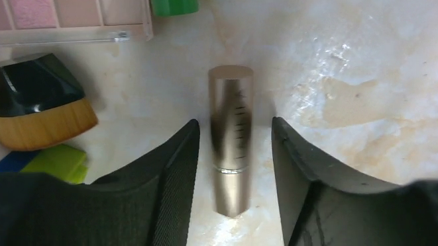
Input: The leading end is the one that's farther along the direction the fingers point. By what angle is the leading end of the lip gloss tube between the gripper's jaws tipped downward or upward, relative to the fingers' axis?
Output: up by 64 degrees
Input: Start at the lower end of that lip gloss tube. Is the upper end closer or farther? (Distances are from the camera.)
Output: closer
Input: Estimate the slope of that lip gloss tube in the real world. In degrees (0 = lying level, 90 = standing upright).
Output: 2 degrees
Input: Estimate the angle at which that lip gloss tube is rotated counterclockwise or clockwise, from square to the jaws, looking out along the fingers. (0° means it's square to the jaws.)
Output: 0 degrees
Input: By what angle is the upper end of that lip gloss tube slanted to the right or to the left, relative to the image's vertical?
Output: left by 1 degree
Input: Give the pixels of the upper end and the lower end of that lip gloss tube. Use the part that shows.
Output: x=230, y=65 and x=232, y=217
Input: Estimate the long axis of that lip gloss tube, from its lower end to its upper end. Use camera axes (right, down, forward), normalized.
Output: x=-0.03, y=-0.86, z=-0.51
